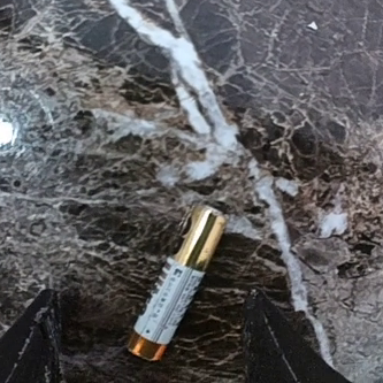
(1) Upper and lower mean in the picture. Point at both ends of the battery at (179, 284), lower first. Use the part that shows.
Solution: (139, 357) and (216, 210)
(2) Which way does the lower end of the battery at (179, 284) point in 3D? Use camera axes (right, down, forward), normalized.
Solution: (-0.43, 0.90, -0.08)
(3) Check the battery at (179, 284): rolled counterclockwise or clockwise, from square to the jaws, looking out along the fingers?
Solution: clockwise
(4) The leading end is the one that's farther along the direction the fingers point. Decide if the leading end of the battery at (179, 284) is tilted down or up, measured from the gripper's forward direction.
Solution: up
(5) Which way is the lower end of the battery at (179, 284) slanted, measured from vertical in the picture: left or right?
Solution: left
